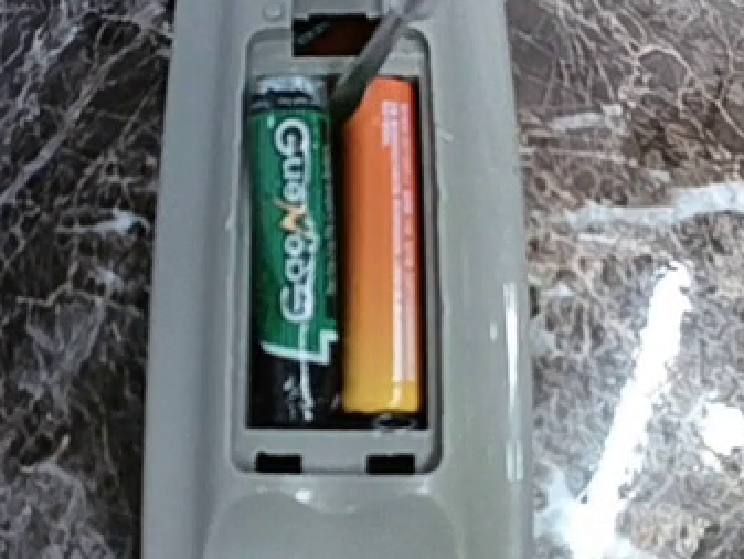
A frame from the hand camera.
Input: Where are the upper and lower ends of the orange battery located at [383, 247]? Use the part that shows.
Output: [382, 78] and [382, 416]
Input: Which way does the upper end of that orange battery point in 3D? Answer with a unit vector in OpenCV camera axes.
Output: [0.00, -0.98, 0.22]
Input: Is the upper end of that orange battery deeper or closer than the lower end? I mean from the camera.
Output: Deeper
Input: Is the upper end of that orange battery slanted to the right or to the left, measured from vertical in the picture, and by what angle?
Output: 0 degrees
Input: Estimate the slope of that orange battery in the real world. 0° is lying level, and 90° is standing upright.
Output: 0 degrees
